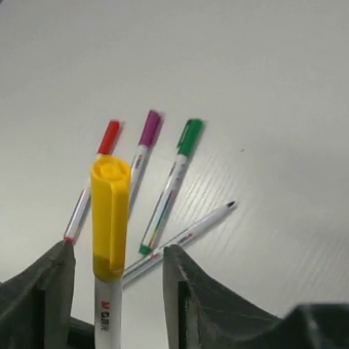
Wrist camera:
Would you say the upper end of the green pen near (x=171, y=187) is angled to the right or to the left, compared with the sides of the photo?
To the right

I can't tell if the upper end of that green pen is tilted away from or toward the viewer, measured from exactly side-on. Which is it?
Away from the viewer

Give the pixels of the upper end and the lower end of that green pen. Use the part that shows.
(x=197, y=118) and (x=145, y=255)

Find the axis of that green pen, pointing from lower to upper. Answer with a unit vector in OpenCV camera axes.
x=0.34, y=-0.89, z=0.29

